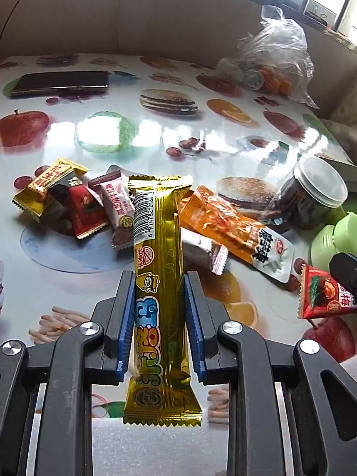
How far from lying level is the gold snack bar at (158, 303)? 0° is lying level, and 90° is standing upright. 12 degrees
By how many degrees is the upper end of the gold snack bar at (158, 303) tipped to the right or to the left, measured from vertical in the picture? 1 degree left
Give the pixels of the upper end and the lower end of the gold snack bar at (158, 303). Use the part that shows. (156, 175) and (160, 428)
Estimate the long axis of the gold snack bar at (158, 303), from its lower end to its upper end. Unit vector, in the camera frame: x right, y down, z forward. (-0.05, -0.95, 0.31)
